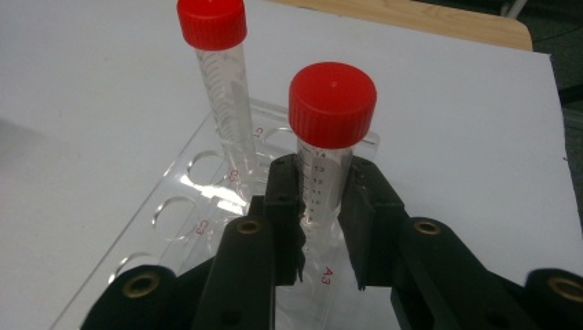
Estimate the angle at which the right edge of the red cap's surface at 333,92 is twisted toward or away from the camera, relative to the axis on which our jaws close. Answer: Toward the camera by 2°.
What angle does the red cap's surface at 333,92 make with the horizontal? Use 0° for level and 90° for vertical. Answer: 2°.
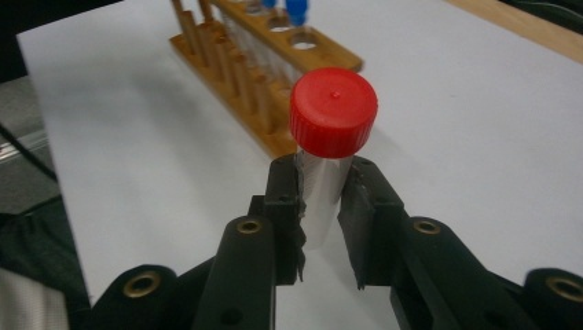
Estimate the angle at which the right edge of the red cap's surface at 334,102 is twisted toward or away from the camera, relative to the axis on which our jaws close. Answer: 0°.
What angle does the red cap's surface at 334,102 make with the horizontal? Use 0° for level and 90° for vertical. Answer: 7°.
